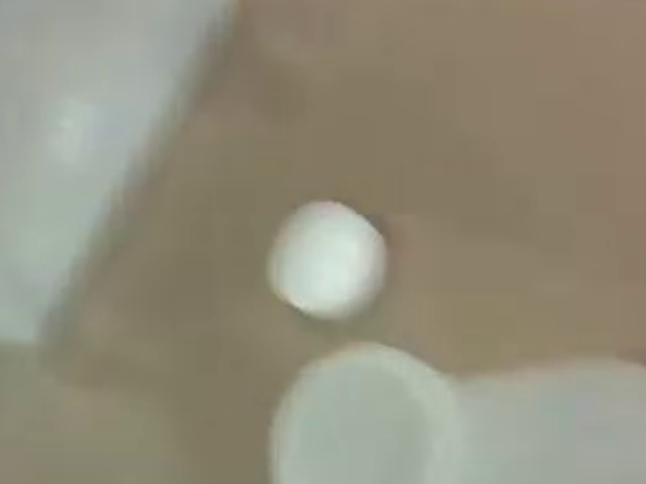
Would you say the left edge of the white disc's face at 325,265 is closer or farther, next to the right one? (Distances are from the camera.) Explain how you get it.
Normal (right, down, forward): [-0.57, -0.29, -0.77]
Result: Farther

